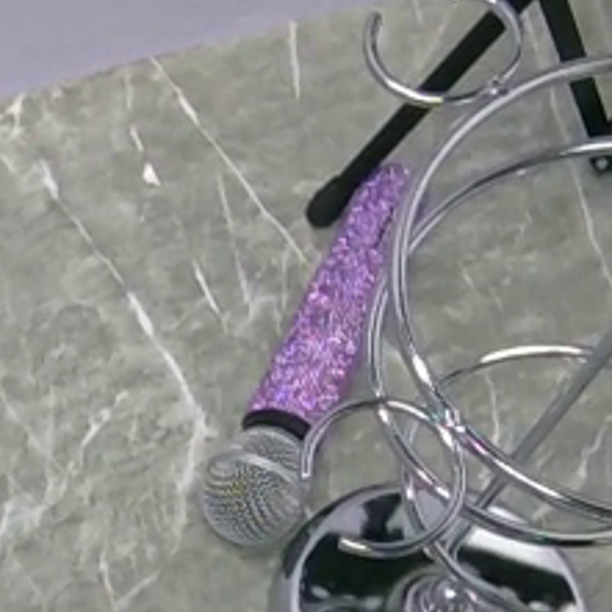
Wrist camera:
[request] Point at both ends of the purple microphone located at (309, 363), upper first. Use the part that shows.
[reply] (399, 165) and (228, 541)
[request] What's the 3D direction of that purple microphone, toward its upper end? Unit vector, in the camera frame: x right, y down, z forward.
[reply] x=0.29, y=-0.67, z=0.68
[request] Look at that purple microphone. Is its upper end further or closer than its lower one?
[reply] further
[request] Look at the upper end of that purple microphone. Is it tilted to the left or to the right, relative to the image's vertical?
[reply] to the right
